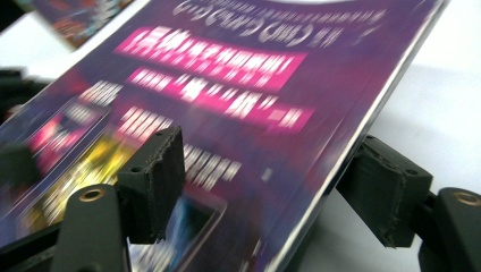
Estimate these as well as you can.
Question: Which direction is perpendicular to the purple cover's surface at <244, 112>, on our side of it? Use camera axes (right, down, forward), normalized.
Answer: [-0.25, -0.51, -0.83]

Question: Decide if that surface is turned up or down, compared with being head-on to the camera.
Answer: up

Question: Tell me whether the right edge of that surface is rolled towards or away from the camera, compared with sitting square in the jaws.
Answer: towards

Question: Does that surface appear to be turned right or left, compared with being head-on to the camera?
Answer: left

